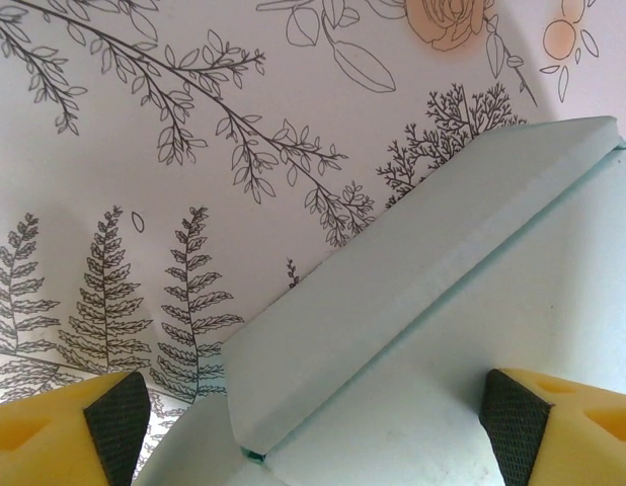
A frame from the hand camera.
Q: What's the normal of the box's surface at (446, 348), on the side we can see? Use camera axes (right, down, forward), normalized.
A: x=0.33, y=0.23, z=-0.92
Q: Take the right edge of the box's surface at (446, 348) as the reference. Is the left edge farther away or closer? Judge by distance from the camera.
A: closer
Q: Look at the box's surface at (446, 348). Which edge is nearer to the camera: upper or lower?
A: upper
